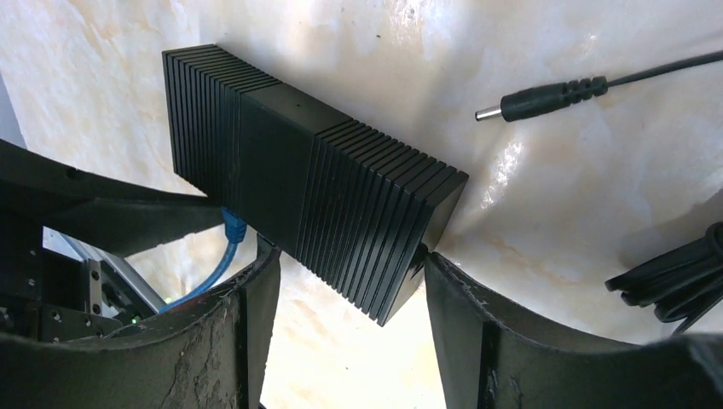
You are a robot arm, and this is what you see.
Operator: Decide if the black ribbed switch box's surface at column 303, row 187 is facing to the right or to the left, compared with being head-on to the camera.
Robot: to the left
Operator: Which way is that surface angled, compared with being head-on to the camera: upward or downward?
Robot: downward
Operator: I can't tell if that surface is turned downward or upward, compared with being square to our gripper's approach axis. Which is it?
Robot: upward
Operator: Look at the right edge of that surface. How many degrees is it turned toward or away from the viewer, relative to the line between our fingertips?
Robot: toward the viewer by 34°
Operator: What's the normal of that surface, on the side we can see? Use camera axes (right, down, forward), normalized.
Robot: x=-0.55, y=0.36, z=-0.75
